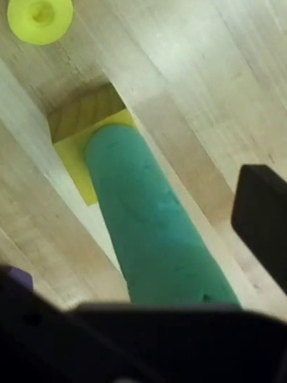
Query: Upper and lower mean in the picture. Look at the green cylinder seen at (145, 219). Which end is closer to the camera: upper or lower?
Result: Lower
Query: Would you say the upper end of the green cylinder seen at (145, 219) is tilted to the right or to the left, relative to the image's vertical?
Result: Left
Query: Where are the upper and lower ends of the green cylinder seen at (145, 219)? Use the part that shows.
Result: (105, 126) and (190, 322)
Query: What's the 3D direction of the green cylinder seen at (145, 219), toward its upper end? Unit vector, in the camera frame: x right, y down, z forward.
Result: (-0.23, -0.52, 0.82)
